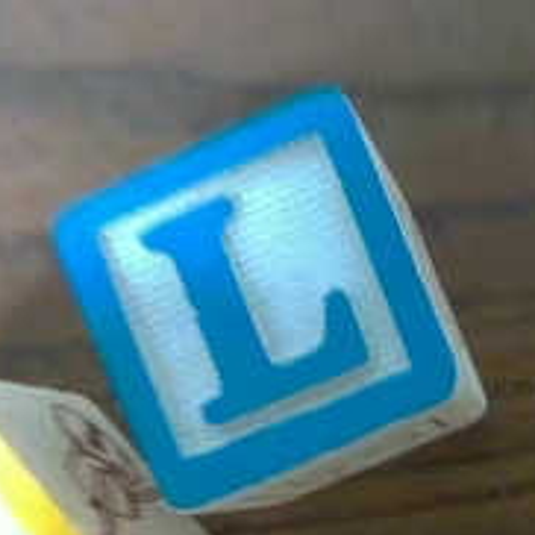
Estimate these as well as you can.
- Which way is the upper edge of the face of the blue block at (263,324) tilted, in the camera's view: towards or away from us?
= away
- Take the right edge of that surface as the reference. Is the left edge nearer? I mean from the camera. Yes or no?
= no
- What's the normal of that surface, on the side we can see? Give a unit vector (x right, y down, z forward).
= x=-0.29, y=-0.20, z=-0.94
